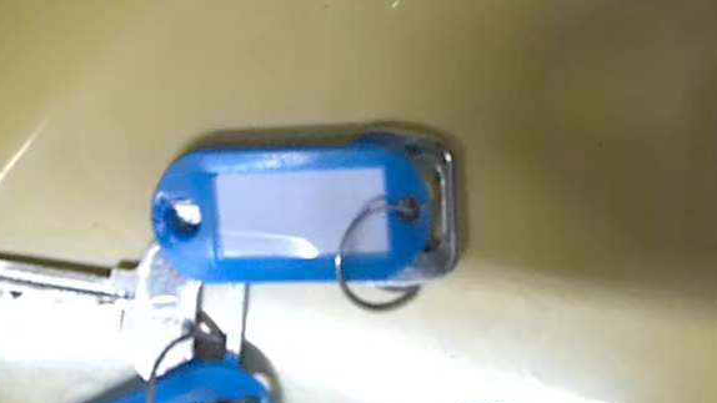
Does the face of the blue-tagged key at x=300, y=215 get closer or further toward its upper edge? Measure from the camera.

closer

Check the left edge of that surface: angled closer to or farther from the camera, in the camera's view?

farther

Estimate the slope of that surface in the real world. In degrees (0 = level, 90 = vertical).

2°

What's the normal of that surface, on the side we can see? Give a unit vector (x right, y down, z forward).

(-0.16, 0.31, -0.94)

